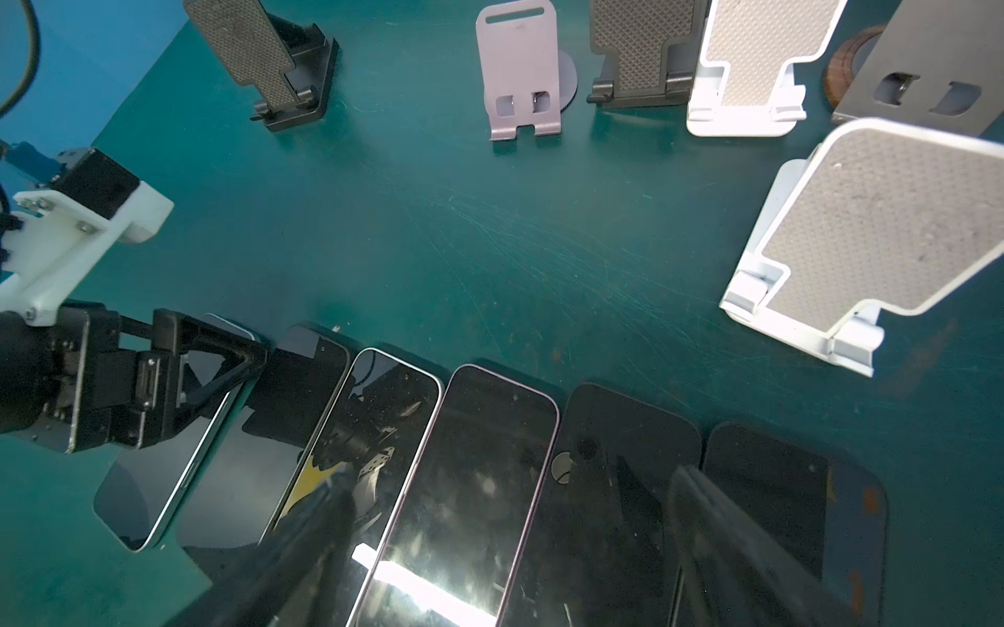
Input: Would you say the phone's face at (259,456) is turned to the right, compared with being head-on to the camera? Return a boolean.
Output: False
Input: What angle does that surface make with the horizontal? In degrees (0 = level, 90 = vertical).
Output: 1 deg
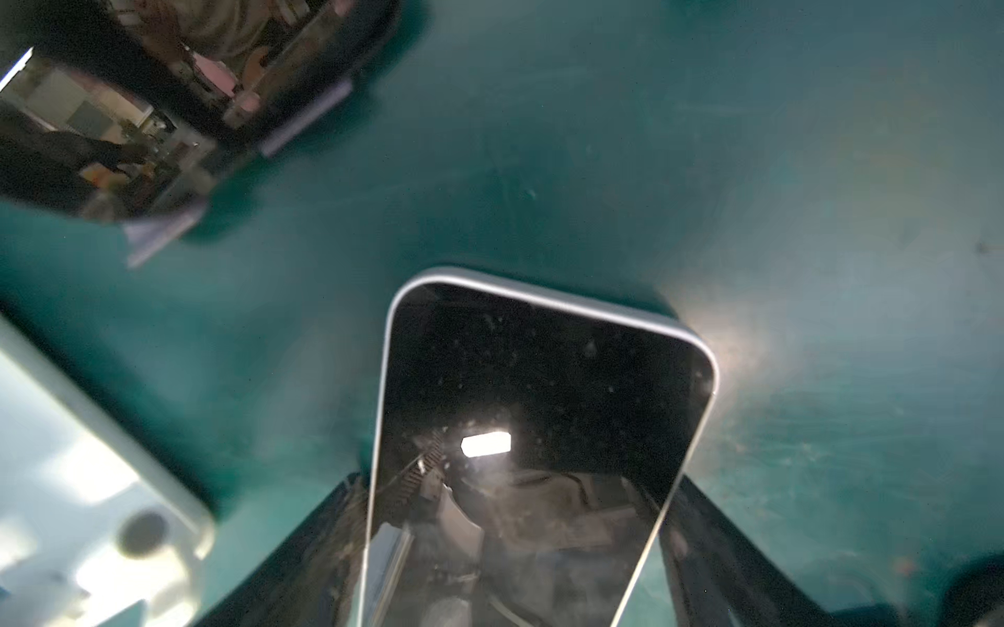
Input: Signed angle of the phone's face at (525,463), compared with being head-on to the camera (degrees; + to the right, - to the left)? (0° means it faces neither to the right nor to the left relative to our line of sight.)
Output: 0
